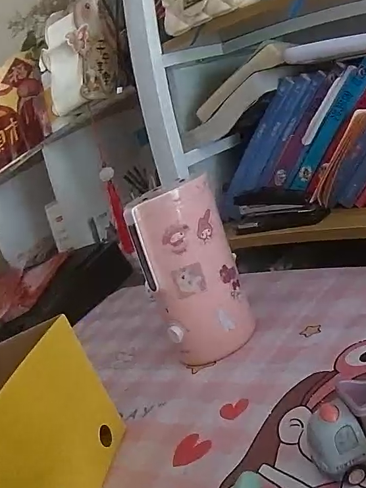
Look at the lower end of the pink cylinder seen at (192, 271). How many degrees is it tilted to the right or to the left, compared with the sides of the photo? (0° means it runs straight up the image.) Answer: right by 19 degrees
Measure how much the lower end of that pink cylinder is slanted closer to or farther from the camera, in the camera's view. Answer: farther by 16 degrees
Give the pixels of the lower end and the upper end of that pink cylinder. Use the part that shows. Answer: (224, 356) and (166, 185)
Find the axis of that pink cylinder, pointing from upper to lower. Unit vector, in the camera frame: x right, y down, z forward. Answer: [0.35, 0.91, 0.20]
